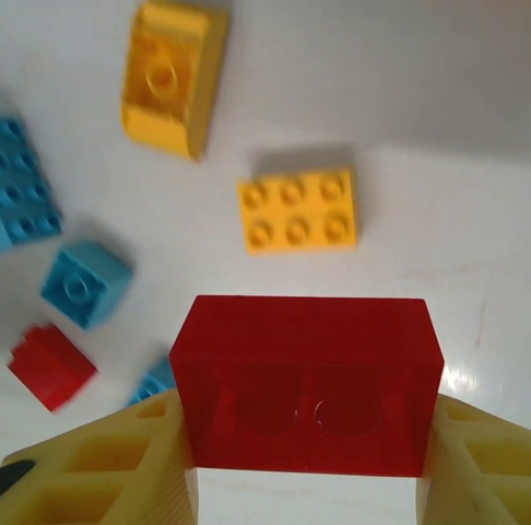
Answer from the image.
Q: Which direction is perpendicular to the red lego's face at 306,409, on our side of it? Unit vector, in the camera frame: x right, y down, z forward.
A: [-0.14, 0.42, -0.90]
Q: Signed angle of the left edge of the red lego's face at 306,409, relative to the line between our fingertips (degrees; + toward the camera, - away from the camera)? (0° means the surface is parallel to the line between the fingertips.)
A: -3
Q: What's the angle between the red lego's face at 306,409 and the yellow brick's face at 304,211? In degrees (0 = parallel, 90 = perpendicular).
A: 14 deg
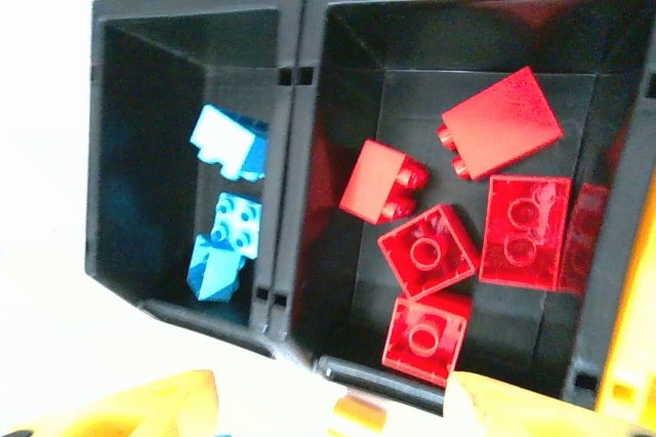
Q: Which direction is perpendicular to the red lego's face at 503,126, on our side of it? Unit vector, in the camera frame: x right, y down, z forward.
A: [-0.40, 0.04, -0.92]
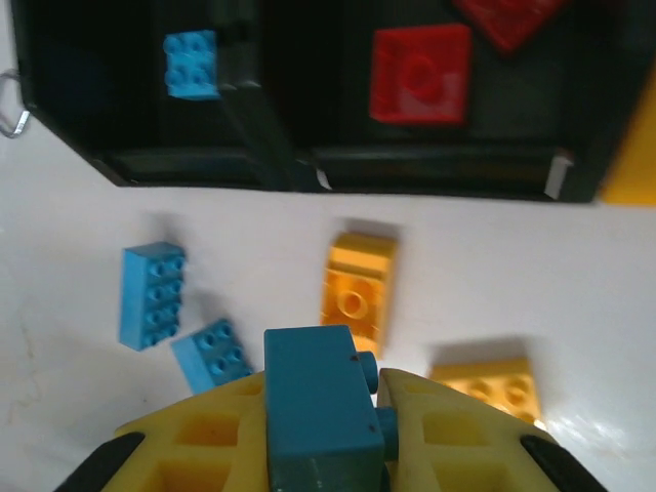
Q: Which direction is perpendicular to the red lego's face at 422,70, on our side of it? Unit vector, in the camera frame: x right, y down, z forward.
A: [-0.37, 0.23, -0.90]
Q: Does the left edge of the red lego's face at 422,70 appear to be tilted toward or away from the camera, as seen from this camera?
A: away
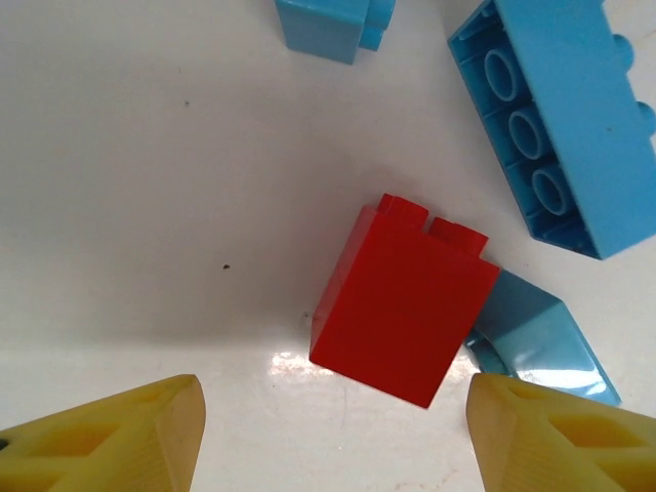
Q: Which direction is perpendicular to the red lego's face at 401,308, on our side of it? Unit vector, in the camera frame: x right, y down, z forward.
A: [-0.01, 0.15, -0.99]
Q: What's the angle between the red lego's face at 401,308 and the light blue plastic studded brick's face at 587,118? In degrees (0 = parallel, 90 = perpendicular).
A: 2 deg
